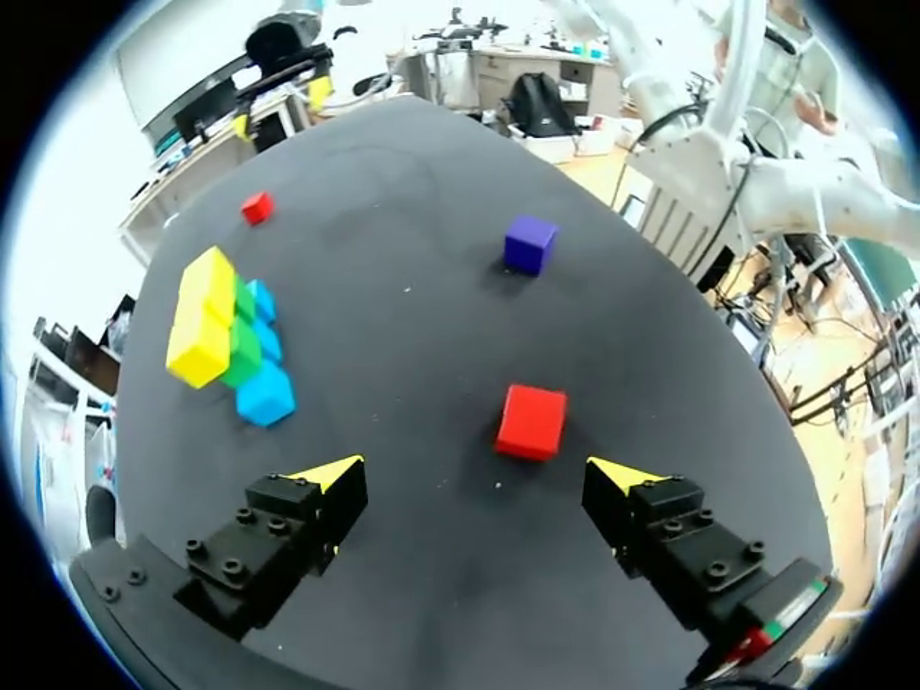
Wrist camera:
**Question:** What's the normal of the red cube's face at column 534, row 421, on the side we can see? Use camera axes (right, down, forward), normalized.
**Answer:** (-0.08, -0.48, -0.87)

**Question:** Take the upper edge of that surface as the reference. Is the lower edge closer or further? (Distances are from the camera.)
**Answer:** Closer

